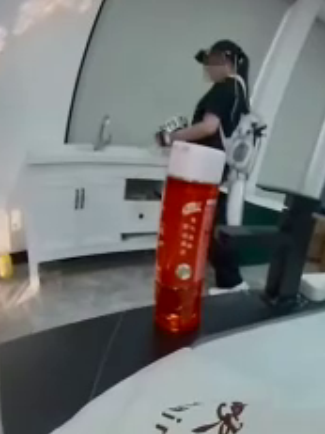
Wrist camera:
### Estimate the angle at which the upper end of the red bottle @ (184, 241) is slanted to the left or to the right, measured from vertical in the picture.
7 degrees to the right.

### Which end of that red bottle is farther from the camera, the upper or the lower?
The lower end.

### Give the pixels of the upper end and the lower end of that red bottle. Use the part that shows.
(201, 146) and (178, 333)

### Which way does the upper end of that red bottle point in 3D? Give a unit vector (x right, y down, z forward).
(0.11, -0.96, -0.25)

